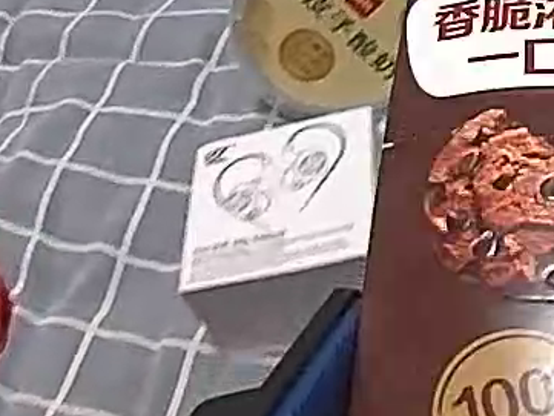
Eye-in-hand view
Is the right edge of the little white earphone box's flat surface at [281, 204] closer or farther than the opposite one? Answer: Closer.
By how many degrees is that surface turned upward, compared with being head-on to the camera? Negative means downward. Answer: 45
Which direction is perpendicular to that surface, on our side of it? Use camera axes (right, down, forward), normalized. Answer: [-0.35, -0.66, -0.67]
